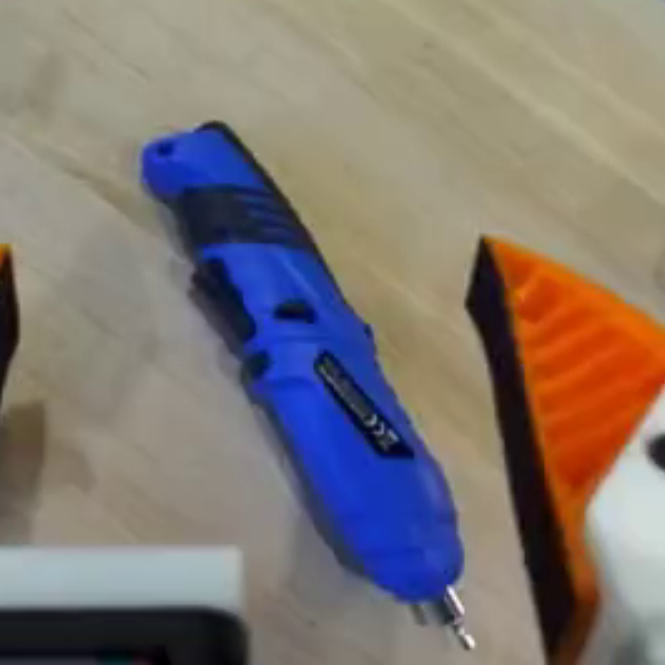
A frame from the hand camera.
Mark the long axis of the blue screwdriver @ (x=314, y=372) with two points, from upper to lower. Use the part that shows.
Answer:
(x=182, y=126) and (x=464, y=651)
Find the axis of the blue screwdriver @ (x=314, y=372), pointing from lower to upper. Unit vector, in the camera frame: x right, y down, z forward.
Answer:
[-0.48, -0.87, 0.12]
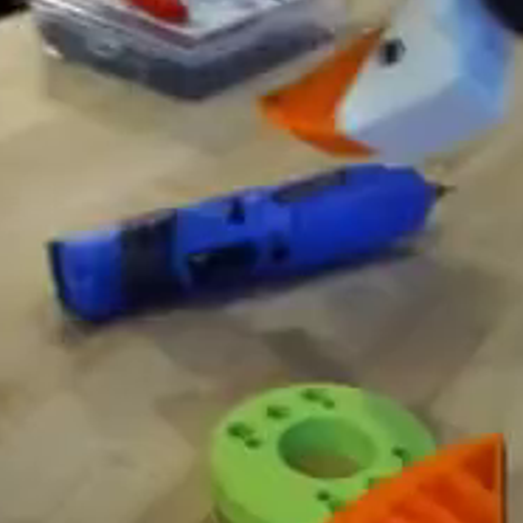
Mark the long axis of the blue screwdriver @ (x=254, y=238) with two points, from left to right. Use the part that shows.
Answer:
(x=54, y=287) and (x=440, y=193)
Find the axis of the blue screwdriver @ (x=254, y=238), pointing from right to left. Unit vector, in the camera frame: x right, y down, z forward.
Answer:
[-0.89, 0.25, -0.38]
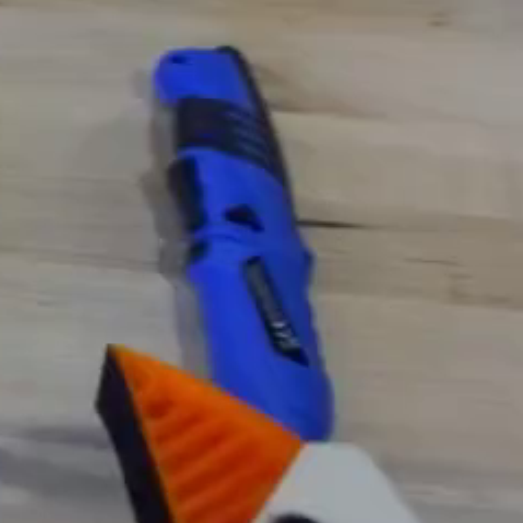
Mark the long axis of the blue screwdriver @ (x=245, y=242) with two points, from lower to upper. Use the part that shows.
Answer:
(x=286, y=444) and (x=203, y=40)
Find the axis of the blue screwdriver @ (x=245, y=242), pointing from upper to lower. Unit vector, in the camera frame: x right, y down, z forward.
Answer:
[0.19, 0.96, -0.23]
